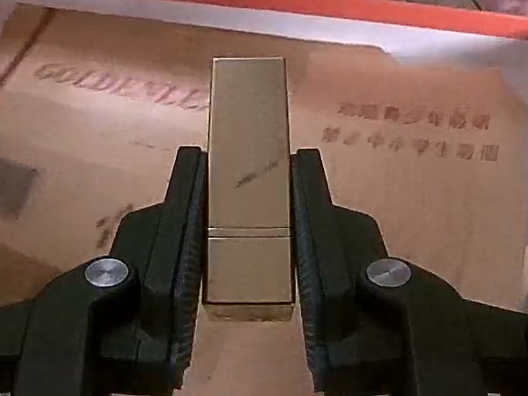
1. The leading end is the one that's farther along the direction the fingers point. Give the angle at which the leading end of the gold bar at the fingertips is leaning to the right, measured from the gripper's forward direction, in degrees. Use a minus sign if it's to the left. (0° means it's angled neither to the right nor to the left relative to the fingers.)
2
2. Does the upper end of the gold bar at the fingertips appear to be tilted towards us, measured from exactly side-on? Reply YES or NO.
NO
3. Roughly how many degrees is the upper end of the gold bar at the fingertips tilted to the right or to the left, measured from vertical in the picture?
2 degrees to the right
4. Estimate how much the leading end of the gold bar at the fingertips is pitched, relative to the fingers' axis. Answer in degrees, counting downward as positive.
-31
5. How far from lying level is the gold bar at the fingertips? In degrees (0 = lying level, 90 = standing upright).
2 degrees
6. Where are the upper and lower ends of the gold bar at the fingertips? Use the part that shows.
(253, 56) and (242, 320)
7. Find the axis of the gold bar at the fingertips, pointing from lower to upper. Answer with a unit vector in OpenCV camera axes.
x=0.02, y=-0.90, z=0.44
